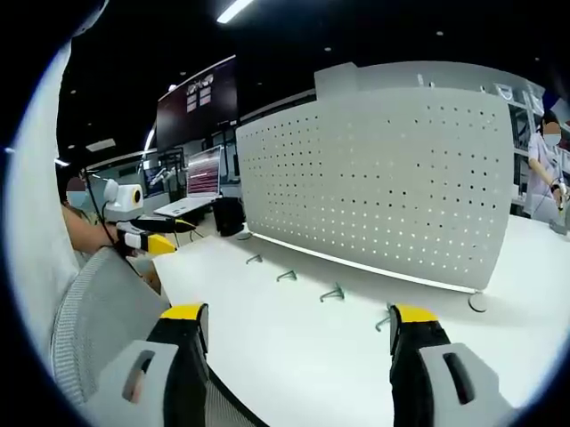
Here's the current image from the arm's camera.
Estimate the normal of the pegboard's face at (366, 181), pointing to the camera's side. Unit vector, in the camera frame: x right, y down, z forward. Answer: [-0.69, 0.27, -0.68]
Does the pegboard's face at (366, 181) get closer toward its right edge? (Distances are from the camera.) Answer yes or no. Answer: yes
